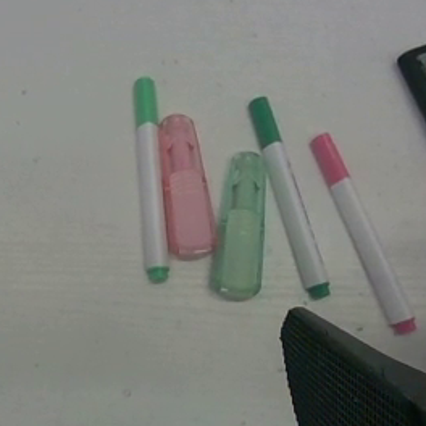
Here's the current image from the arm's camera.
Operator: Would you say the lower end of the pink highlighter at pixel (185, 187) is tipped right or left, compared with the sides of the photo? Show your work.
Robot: Ends: lower (196, 258); upper (174, 114)
Result: Right
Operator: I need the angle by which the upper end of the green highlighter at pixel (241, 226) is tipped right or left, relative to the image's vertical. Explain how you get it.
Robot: Ends: upper (248, 152); lower (234, 299)
Result: 5° right
